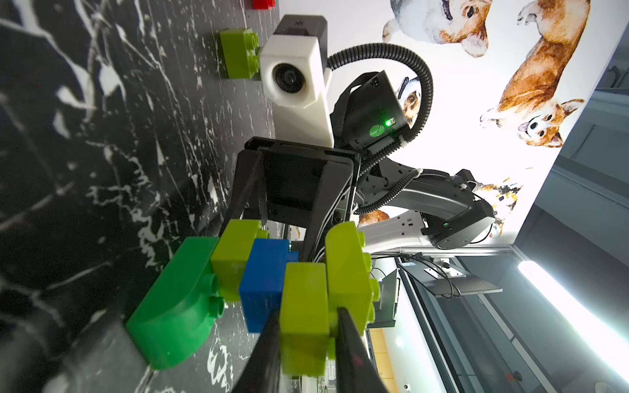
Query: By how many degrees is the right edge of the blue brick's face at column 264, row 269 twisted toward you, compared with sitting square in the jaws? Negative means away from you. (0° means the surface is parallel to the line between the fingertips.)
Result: -4
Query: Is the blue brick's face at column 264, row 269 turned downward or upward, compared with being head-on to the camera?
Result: Up
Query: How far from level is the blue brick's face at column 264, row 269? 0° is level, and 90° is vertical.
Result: 86 degrees
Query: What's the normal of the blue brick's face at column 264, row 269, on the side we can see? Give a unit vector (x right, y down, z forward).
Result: [0.08, -0.81, -0.58]
